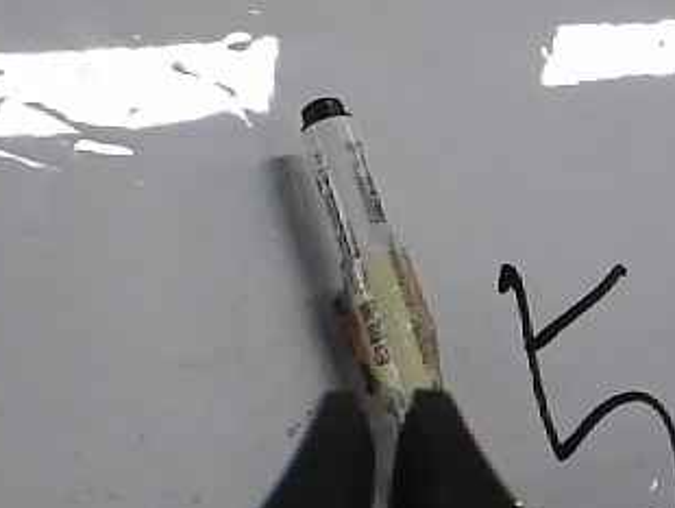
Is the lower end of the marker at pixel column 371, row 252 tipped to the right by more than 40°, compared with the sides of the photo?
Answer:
No
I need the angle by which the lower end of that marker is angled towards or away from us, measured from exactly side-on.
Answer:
Towards by 10°
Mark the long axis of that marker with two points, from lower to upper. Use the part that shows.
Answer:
column 422, row 410 and column 321, row 98
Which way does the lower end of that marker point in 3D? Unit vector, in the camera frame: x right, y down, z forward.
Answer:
(0.30, 0.94, -0.17)
